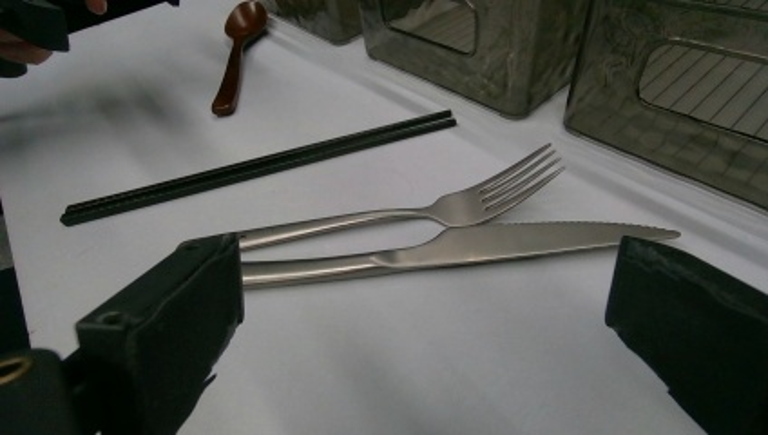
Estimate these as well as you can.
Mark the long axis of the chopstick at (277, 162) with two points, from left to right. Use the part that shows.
(59, 218) and (454, 117)
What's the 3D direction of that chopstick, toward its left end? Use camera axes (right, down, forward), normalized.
[-0.97, 0.25, -0.04]
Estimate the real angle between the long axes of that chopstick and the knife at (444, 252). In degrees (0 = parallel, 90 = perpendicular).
9 degrees.
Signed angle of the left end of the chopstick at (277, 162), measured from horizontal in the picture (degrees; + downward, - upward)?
14
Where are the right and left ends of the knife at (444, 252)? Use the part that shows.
(677, 220) and (242, 280)
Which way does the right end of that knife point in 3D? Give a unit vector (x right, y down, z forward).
[0.99, -0.15, -0.07]
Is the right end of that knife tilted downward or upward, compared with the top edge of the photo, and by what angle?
8 degrees up.
